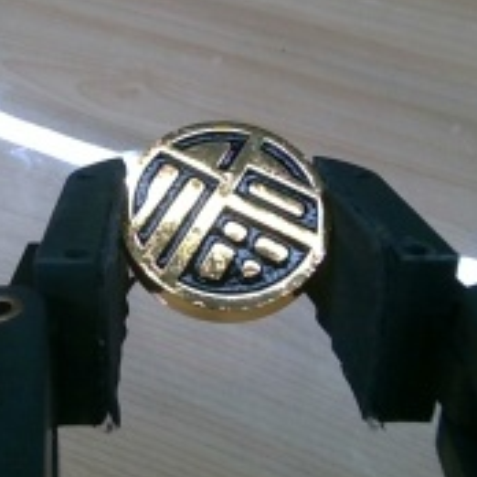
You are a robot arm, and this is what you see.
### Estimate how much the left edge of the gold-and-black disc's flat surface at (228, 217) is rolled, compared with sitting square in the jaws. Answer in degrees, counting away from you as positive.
3

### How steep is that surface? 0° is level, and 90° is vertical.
5 degrees

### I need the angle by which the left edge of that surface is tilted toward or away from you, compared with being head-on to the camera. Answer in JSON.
{"direction": "toward", "degrees": 3}

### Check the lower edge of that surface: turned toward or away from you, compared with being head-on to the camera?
toward

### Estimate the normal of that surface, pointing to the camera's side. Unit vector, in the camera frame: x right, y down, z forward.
(0.06, -0.40, -0.91)

